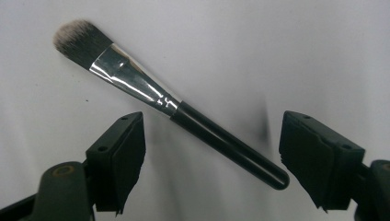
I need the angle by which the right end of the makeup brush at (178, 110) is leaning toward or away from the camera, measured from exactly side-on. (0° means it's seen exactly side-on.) 1° away
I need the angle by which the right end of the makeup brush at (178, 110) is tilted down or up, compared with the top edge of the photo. 35° down
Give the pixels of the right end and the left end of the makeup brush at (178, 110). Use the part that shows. (287, 185) and (59, 28)
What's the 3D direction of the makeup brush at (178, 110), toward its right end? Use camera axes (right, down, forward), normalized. x=0.82, y=0.57, z=0.08
